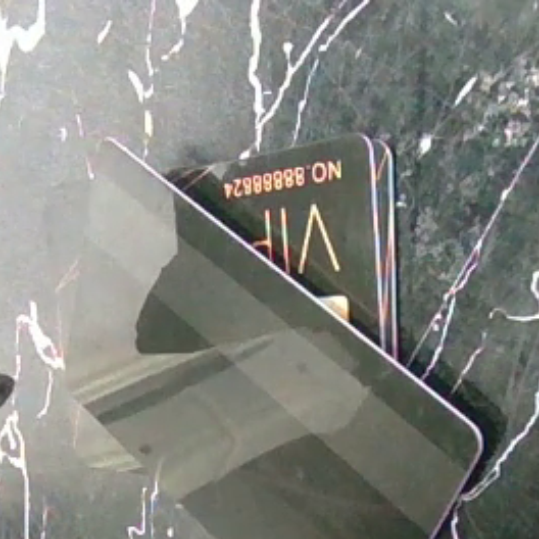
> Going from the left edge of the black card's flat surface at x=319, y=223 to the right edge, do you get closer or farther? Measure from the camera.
closer
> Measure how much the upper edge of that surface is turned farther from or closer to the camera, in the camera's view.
0 degrees
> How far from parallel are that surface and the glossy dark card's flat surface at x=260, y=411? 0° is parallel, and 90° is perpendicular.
1 degree
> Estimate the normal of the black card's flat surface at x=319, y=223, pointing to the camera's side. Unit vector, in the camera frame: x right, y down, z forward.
[-0.72, 0.04, -0.69]
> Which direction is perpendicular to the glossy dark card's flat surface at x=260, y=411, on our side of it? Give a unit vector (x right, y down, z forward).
[-0.72, 0.06, -0.69]
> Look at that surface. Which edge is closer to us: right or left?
right
